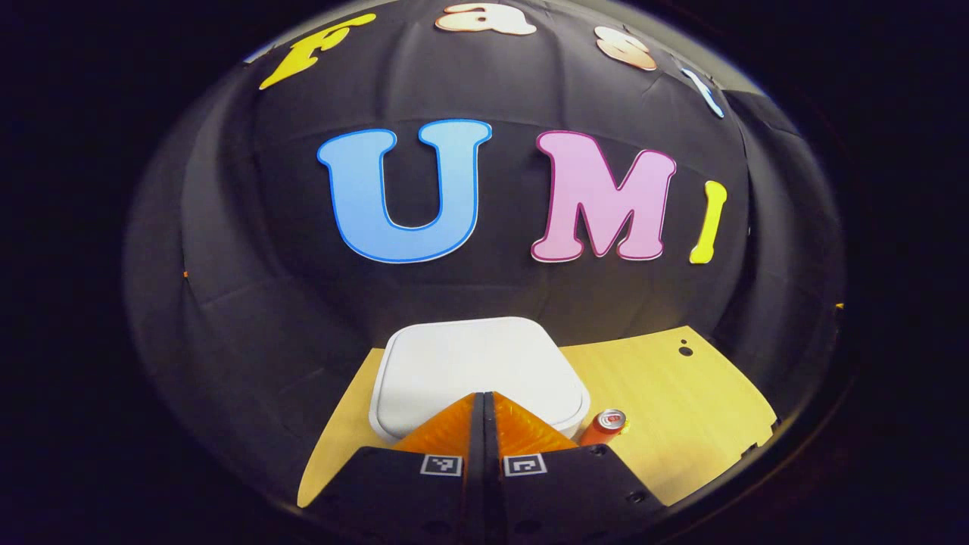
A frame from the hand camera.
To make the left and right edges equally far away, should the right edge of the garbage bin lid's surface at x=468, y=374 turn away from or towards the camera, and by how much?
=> turn it away from the camera by 5 degrees
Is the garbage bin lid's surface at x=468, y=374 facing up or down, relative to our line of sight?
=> up
